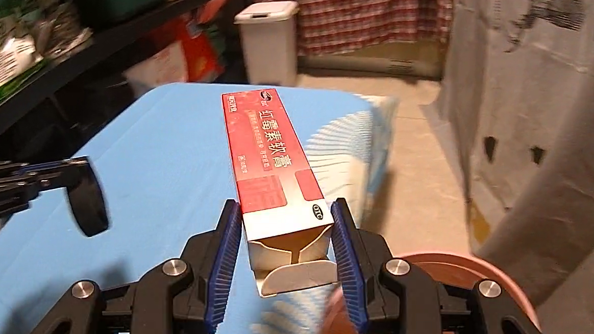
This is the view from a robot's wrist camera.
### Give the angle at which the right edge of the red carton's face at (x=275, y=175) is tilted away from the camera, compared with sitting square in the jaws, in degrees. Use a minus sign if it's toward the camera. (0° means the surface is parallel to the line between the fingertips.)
-1

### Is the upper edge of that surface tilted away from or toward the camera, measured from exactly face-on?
Away

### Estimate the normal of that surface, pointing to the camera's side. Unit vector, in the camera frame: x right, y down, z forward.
x=0.02, y=-0.71, z=-0.70

